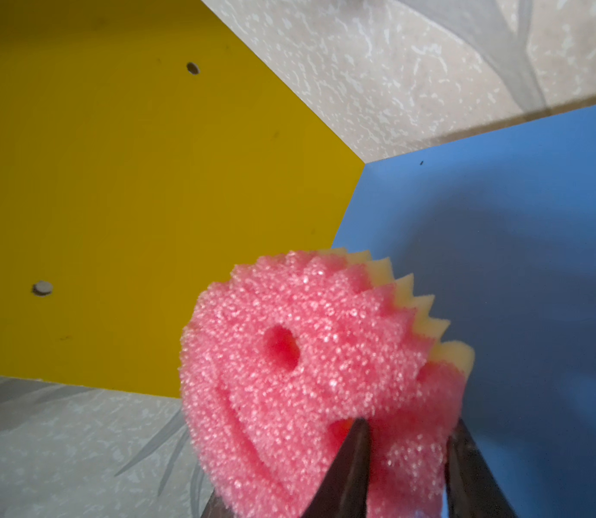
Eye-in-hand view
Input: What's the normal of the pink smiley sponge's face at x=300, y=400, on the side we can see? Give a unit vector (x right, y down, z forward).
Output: x=-0.62, y=0.03, z=-0.78
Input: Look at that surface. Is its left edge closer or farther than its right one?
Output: Farther
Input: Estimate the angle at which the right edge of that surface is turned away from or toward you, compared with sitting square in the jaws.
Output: Toward me by 19 degrees
